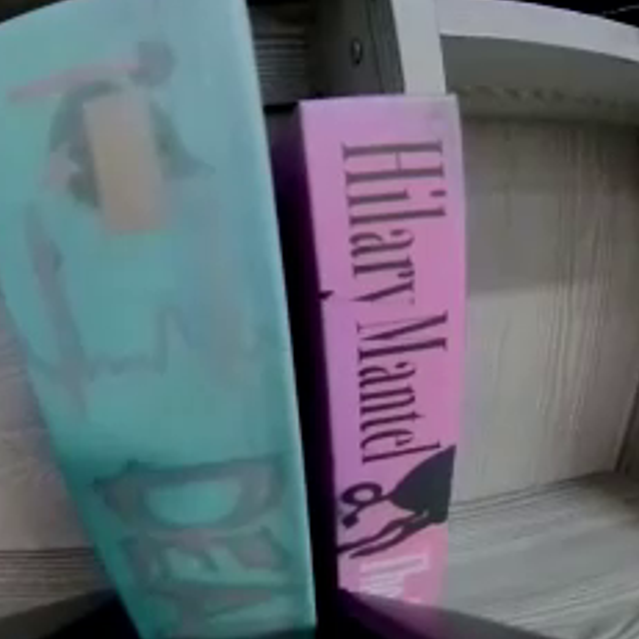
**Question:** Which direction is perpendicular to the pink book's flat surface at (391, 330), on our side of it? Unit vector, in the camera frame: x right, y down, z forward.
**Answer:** [0.22, 0.24, -0.94]

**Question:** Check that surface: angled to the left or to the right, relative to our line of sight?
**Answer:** to the right

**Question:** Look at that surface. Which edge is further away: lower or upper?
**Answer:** the lower edge

